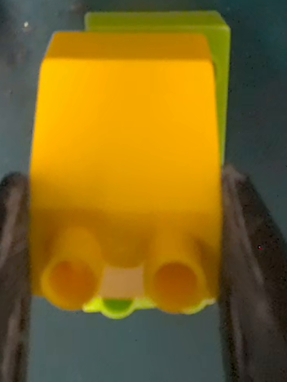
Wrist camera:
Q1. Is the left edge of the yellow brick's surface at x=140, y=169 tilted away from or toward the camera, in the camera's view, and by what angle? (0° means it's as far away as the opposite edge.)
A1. 3° toward

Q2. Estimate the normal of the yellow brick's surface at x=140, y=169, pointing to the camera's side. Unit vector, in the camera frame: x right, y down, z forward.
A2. (0.06, 0.02, -1.00)

